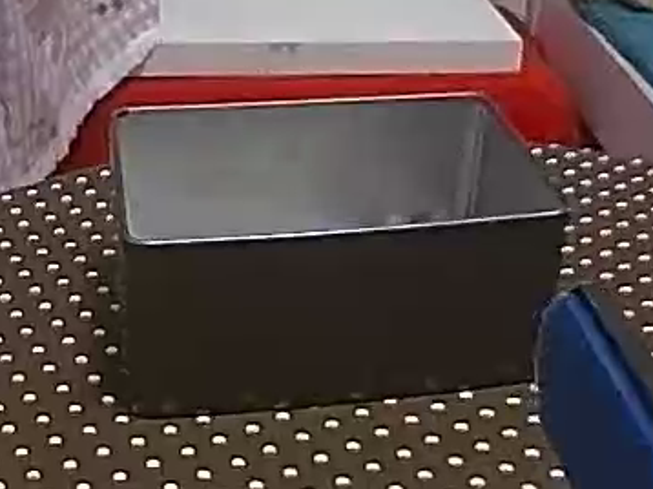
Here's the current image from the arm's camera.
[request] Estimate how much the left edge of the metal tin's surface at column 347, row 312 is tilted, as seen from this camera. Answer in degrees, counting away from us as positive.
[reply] -16
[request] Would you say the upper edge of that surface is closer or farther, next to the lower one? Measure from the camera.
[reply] closer
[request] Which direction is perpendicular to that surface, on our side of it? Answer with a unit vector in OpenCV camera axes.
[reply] x=0.21, y=0.52, z=-0.83
